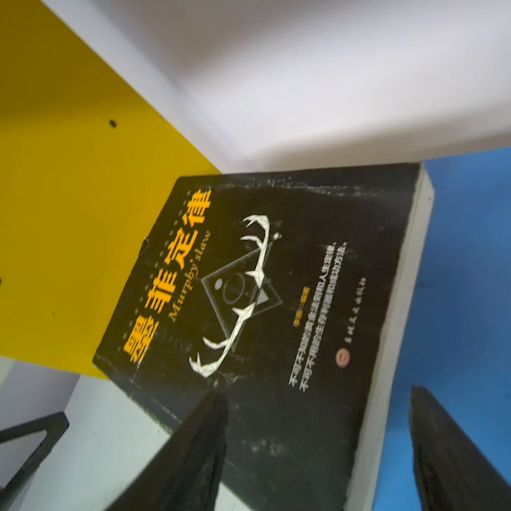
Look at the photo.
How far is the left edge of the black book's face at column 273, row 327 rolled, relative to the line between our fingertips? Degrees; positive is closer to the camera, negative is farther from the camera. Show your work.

Normal (right, down, forward): (-0.66, -0.39, -0.65)
Line between the fingertips: (0.99, 0.00, -0.17)
Result: -32

